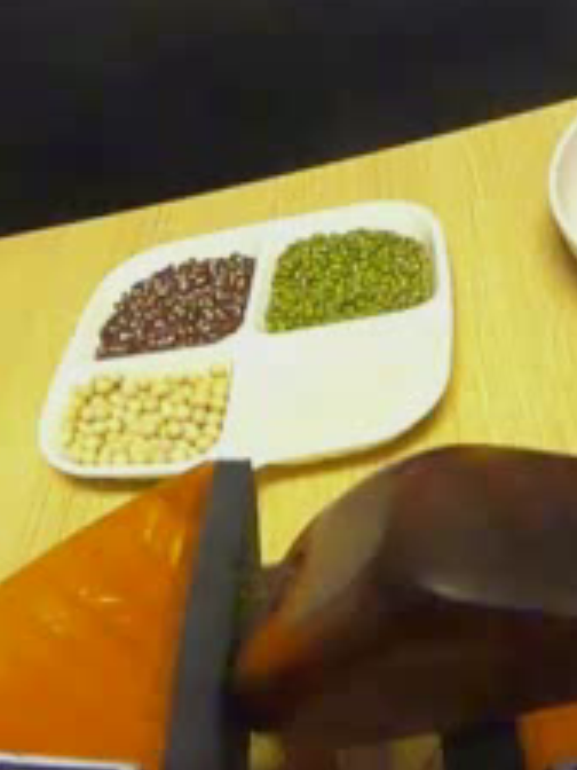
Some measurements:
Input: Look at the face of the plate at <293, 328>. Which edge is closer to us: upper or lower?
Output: the lower edge
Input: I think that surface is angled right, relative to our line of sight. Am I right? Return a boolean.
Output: false
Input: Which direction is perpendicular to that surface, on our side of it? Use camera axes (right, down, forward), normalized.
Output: x=-0.33, y=-0.68, z=-0.66
